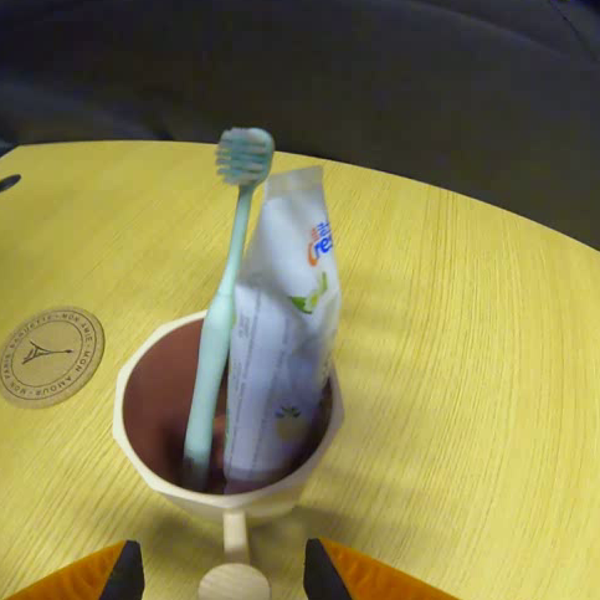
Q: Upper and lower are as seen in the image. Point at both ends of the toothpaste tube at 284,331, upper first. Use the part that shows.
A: 299,165 and 258,496
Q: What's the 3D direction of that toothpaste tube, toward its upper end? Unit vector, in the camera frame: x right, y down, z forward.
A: (0.11, -0.92, -0.37)
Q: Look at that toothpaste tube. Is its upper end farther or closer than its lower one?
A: closer
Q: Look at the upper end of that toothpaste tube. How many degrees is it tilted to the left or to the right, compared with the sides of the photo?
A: 7 degrees right
